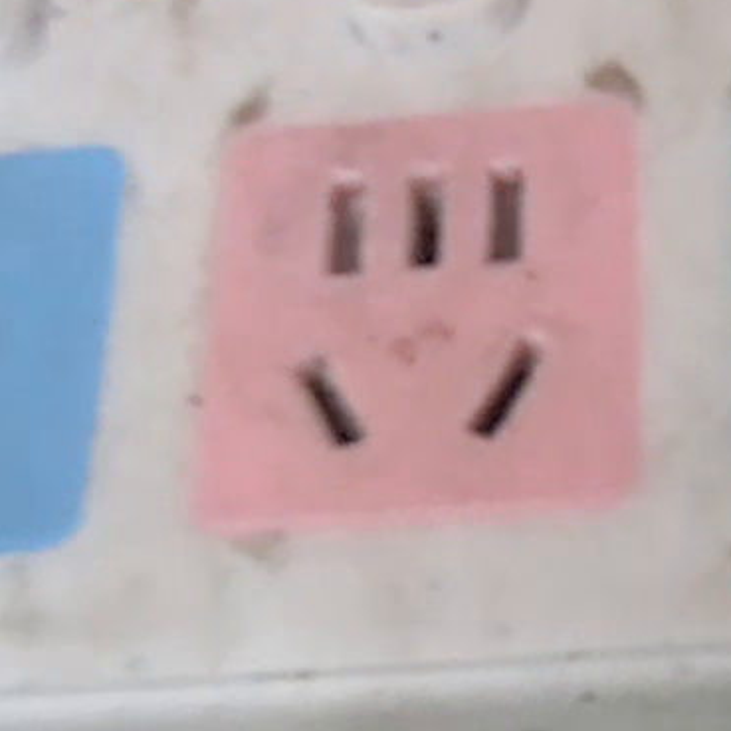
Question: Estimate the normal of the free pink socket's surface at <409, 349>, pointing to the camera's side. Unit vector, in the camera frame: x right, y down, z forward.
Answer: x=-0.33, y=-0.48, z=-0.82

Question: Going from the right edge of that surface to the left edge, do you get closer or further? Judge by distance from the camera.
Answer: Further

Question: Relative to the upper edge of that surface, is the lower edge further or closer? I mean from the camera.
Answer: Closer

